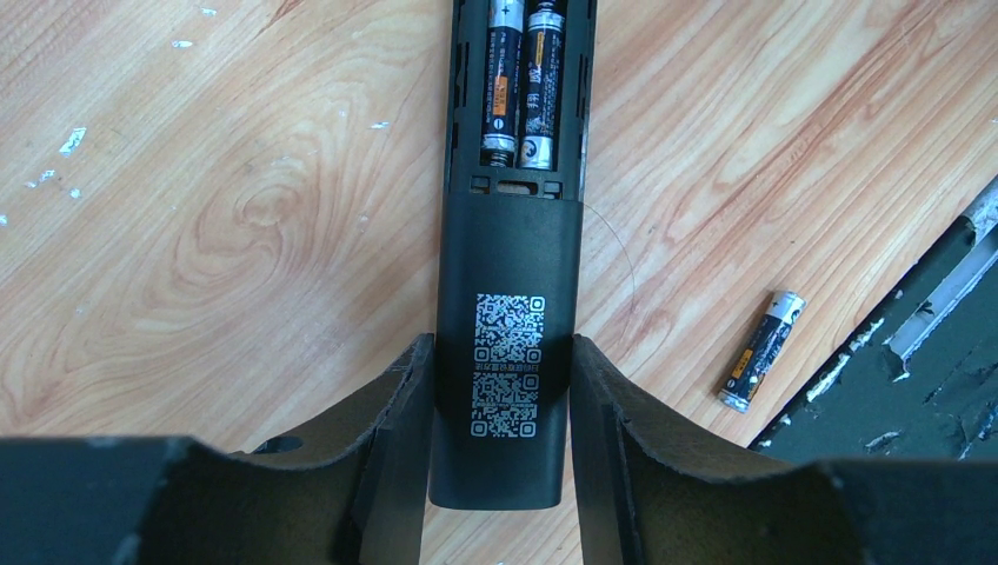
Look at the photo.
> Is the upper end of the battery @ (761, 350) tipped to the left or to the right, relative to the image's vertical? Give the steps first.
Ends: upper (793, 292); lower (730, 407)
Result: right
